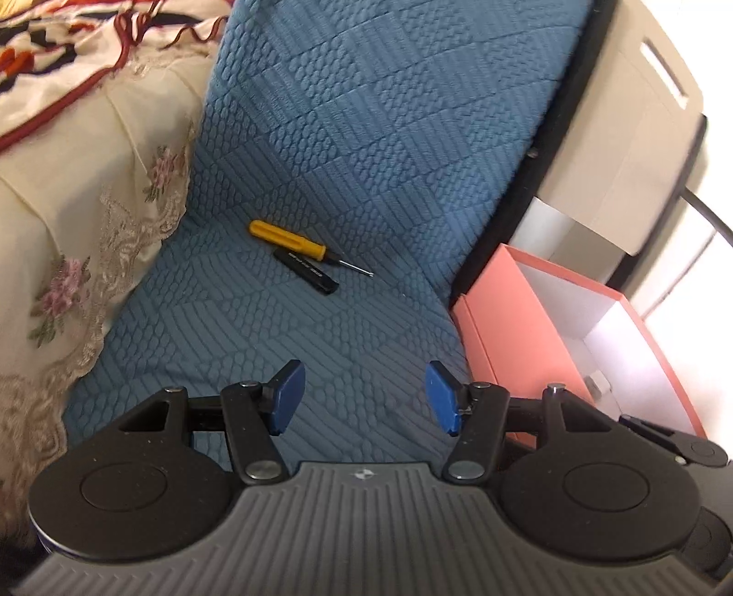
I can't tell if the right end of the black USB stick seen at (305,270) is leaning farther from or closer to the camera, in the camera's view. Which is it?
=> closer
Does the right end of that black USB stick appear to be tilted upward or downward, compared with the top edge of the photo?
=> down
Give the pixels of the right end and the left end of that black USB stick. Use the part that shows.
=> (335,292) and (275,248)
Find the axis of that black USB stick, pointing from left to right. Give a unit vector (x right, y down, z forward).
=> (0.81, 0.57, -0.15)
